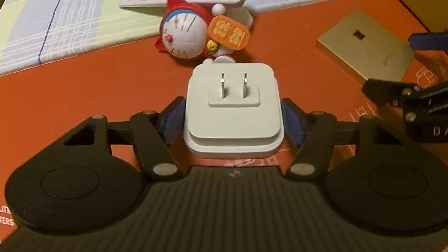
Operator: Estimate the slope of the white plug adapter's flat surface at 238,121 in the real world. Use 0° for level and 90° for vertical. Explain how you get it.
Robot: Normal (right, down, forward): (-0.02, -0.44, -0.90)
Up: (0.00, -0.35, -0.94)
Result: 6 deg.
